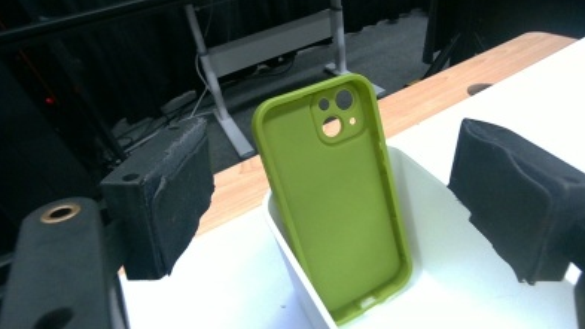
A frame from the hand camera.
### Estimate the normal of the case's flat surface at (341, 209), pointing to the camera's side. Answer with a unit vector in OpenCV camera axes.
[0.31, 0.20, -0.93]

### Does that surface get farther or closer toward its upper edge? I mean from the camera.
closer

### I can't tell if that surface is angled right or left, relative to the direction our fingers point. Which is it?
right

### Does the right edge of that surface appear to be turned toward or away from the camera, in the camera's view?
away from the camera

